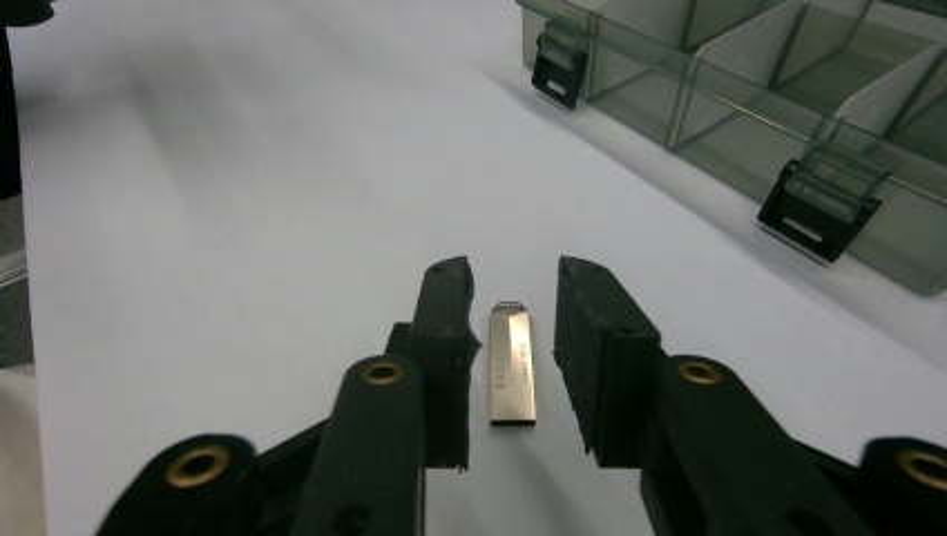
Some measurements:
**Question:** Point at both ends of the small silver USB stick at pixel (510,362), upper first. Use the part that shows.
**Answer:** (505,302) and (515,424)

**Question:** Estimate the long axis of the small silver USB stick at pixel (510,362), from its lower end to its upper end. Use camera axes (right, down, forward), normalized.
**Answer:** (-0.03, -0.81, 0.59)

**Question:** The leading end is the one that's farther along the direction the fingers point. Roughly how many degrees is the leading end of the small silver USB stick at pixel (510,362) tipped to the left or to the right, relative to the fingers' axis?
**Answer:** Left by 2 deg.

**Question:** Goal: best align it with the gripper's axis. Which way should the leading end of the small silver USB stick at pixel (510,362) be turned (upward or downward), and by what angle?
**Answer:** Turn it down by 36 deg.

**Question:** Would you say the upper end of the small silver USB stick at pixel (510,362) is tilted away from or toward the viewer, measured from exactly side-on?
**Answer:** Away.

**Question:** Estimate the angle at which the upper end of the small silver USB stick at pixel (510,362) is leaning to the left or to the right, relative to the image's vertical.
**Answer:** Left by 4 deg.

